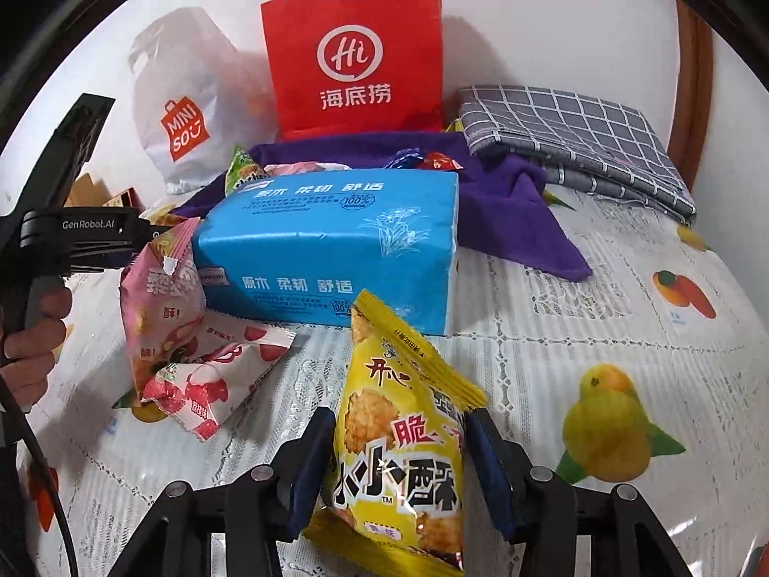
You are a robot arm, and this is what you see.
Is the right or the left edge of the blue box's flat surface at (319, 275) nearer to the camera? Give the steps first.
Normal (right, down, forward): x=-0.21, y=0.59, z=-0.78
Result: the right edge

